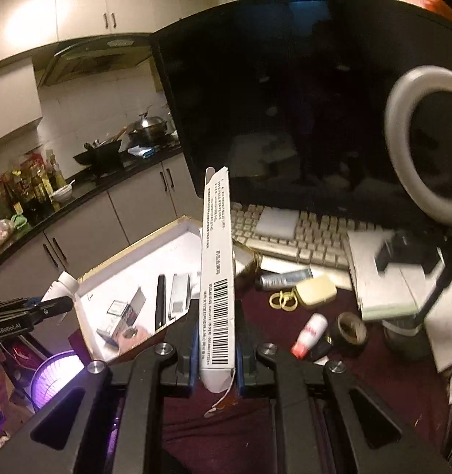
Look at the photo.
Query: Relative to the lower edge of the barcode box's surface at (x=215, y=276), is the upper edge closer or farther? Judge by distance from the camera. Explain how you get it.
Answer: Normal (right, down, forward): [-0.48, -0.48, -0.73]
Result: Farther.
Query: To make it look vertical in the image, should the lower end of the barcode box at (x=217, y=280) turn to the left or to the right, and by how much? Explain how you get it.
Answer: Ends: lower (x=216, y=392); upper (x=218, y=167)
Result: Turn it to the right by 1°.
